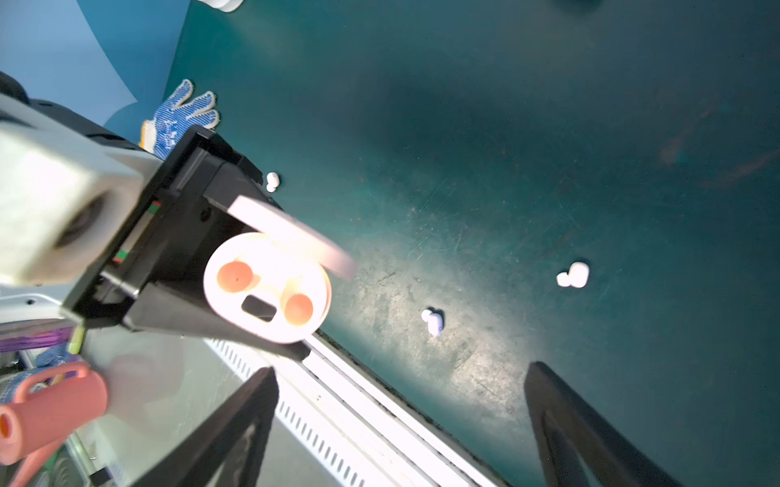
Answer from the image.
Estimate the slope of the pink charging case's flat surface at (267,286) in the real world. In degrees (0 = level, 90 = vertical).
40°
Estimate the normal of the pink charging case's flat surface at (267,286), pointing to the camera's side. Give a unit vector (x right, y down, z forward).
[0.27, 0.03, -0.96]
